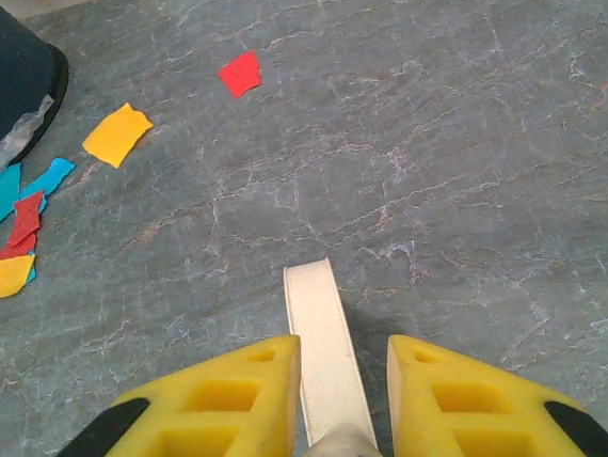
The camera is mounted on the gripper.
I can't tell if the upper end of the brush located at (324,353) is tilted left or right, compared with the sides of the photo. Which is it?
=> Left
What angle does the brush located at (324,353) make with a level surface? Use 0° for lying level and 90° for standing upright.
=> 4 deg
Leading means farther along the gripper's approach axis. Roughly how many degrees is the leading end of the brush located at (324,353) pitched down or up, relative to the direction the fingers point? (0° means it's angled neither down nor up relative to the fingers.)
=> 29 deg up
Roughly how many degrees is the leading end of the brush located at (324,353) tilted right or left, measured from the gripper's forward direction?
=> 15 deg left
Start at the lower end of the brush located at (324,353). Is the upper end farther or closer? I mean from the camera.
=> Farther
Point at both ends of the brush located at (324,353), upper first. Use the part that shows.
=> (306,262) and (345,456)
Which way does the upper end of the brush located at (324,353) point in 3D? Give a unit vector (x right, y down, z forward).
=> x=-0.18, y=-0.84, z=0.51
